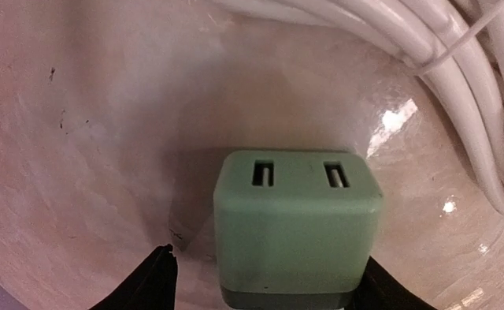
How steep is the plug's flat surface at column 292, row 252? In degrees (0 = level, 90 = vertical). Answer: 4°
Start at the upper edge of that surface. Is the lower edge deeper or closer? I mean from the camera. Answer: Deeper
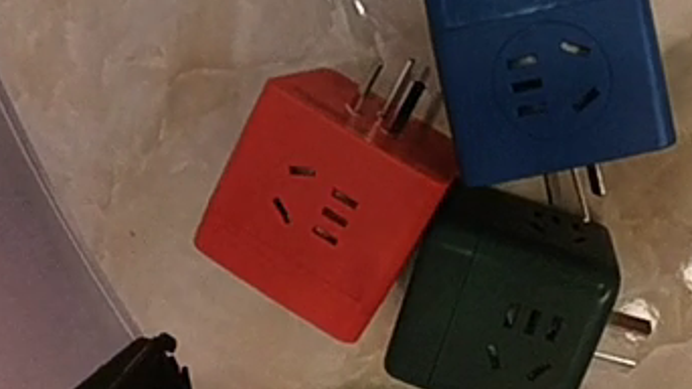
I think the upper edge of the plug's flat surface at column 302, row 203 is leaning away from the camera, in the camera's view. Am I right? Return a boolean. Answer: False
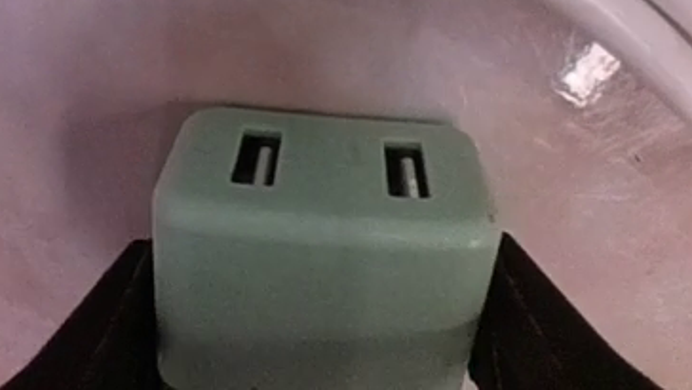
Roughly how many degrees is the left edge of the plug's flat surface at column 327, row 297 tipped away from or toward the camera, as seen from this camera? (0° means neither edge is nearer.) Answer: Toward the camera by 2°
